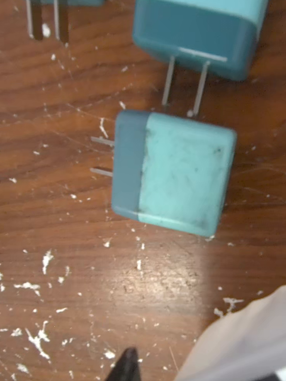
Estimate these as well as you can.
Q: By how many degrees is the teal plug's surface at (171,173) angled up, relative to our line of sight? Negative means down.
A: -9
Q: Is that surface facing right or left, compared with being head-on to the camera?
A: left
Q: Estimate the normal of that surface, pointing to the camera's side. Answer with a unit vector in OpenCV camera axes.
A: (-0.35, 0.21, -0.91)
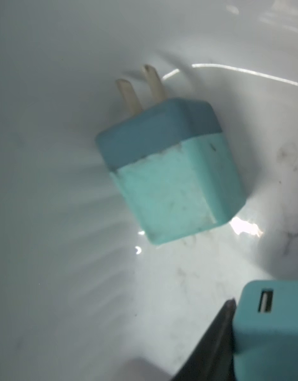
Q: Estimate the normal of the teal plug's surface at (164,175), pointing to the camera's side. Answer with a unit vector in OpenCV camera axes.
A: (-0.51, 0.33, -0.79)
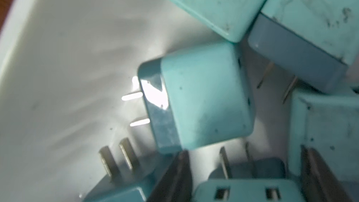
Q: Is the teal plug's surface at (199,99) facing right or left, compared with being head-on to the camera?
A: left
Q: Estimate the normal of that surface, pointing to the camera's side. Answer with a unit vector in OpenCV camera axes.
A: (-0.33, 0.30, -0.90)
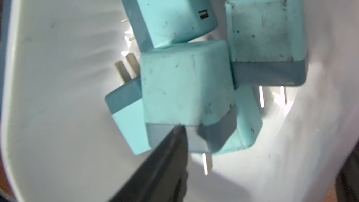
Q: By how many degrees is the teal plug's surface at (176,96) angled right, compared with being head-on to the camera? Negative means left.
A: -37
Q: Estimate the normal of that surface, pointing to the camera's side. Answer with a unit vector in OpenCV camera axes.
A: (-0.56, 0.30, -0.77)
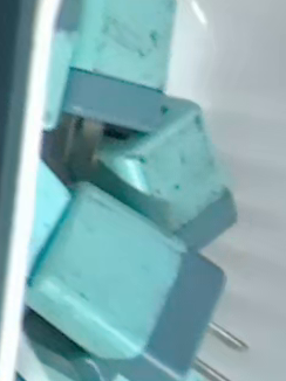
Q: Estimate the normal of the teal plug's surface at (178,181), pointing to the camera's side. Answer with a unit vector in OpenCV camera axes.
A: (0.78, 0.21, -0.59)
